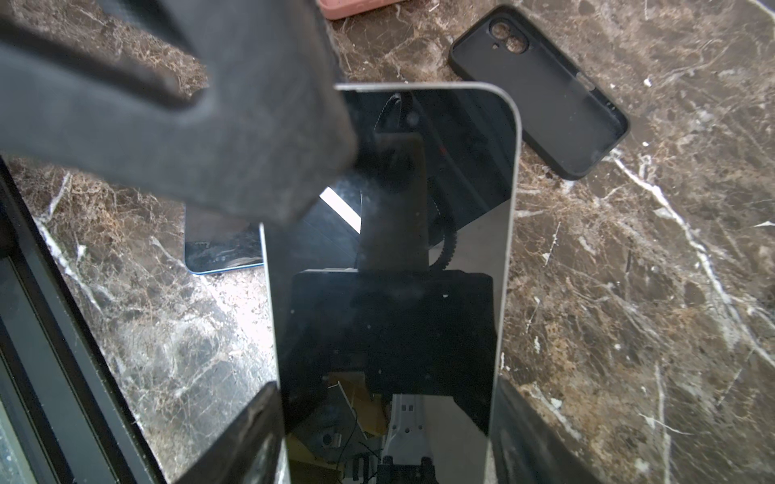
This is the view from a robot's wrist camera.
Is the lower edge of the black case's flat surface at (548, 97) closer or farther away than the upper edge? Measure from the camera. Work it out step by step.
Normal (right, down, forward): x=-0.01, y=-0.20, z=-0.98
Result: closer
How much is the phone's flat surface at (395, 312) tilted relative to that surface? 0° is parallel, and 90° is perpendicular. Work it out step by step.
Normal (right, down, forward): x=0.00, y=0.20, z=-0.98
Other normal: x=-0.01, y=-0.20, z=-0.98
Result: 23°
